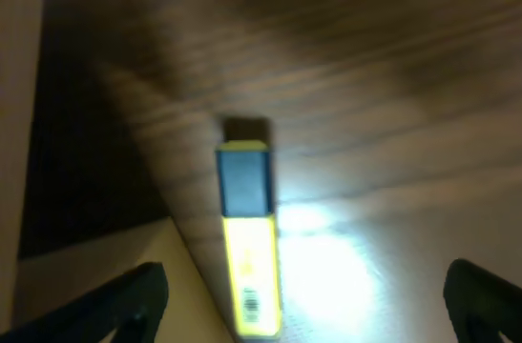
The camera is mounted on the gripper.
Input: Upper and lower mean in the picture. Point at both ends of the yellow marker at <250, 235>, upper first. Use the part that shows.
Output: <243, 140> and <258, 340>
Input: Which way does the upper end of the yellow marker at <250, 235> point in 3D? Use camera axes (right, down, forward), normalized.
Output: x=-0.05, y=-0.93, z=-0.37
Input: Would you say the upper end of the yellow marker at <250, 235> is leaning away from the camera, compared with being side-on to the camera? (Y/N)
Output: N
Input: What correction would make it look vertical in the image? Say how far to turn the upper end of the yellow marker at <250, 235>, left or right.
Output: Turn it right by 4°
